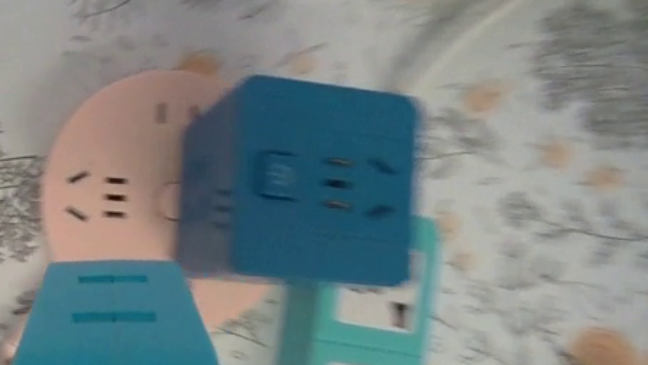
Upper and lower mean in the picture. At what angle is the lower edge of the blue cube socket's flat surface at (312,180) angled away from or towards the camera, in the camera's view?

9 deg towards

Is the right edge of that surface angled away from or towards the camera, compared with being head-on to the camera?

away

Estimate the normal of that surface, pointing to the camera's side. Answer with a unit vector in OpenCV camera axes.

x=0.48, y=-0.13, z=-0.87

